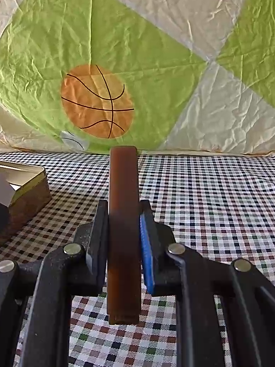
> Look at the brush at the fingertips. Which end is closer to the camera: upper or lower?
Lower
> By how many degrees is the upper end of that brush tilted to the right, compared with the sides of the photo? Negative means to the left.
-1
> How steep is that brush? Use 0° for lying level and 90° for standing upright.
37 degrees
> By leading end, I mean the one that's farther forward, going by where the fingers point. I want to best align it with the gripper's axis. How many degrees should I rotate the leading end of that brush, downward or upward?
Turn it 42 degrees down
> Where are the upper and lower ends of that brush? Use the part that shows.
x=123, y=146 and x=125, y=324
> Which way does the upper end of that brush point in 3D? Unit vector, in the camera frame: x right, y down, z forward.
[-0.04, -0.91, 0.41]
